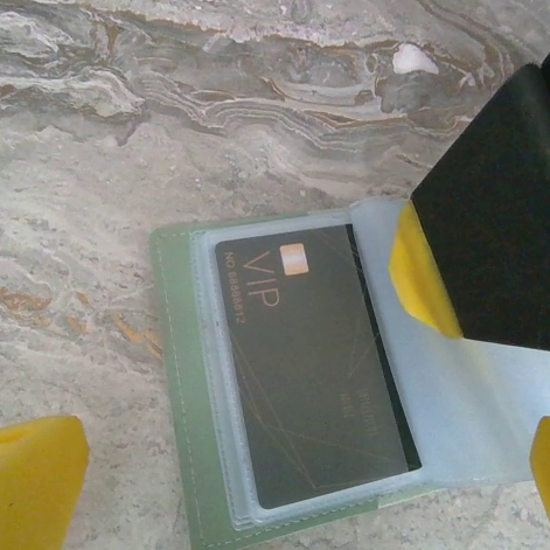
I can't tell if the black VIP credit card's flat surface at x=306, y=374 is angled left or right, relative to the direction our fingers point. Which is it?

right

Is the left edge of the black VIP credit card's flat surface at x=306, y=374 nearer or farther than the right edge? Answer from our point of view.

nearer

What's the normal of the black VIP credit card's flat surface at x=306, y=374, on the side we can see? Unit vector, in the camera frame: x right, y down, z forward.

[0.09, -0.30, -0.95]

